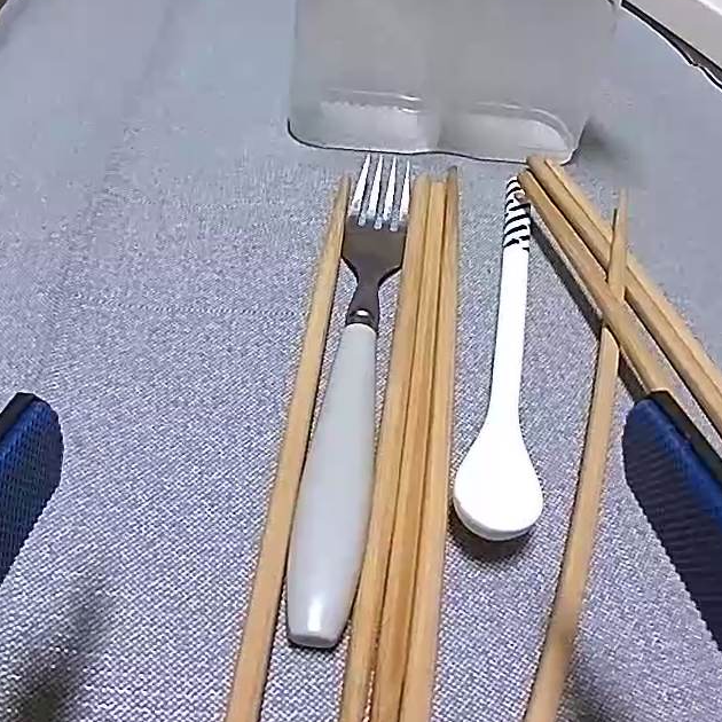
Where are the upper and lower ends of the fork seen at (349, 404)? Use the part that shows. (388, 158) and (307, 647)
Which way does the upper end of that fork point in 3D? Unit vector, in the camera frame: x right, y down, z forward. x=0.11, y=-0.70, z=0.70
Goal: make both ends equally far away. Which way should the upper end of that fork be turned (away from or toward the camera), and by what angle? turn it 48 deg toward the camera
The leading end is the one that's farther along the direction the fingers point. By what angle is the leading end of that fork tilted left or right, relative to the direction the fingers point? 8 deg right
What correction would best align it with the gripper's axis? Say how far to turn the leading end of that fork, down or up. turn it 17 deg down
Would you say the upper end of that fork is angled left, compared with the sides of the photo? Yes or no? no
